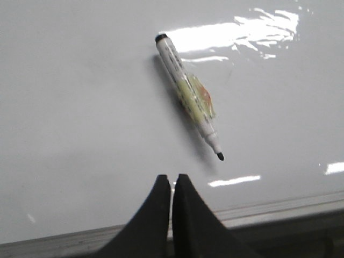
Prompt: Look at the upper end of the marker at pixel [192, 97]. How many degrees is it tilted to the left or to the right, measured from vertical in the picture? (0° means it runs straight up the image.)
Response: 27° left

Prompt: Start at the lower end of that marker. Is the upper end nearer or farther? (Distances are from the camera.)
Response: Farther

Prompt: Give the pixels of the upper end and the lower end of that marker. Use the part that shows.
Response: [160, 34] and [224, 159]

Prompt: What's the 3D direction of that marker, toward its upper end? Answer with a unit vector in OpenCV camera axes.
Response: x=-0.44, y=-0.89, z=0.08

